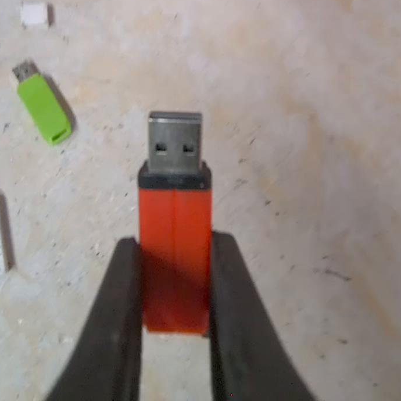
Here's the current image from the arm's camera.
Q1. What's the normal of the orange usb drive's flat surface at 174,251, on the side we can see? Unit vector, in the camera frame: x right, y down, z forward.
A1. x=0.07, y=0.52, z=-0.85

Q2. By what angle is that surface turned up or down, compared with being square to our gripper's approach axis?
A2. up by 16°

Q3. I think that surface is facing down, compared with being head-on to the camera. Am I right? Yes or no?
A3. yes

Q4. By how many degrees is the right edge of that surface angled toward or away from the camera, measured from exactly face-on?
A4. away from the camera by 1°

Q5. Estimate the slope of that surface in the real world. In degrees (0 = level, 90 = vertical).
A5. 33°

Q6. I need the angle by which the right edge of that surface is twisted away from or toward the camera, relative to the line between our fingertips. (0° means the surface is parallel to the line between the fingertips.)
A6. away from the camera by 1°

